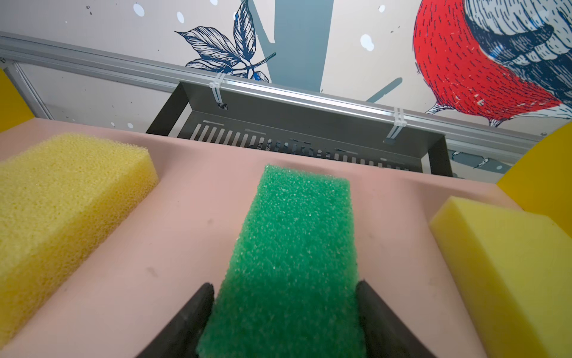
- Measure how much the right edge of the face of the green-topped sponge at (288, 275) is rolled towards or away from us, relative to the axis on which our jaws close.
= 6° away from us.
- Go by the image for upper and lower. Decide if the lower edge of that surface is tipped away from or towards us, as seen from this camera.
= Towards us.
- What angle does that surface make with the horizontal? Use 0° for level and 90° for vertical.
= 2°.
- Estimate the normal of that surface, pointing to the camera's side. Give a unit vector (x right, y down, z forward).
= (0.10, -0.77, -0.63)
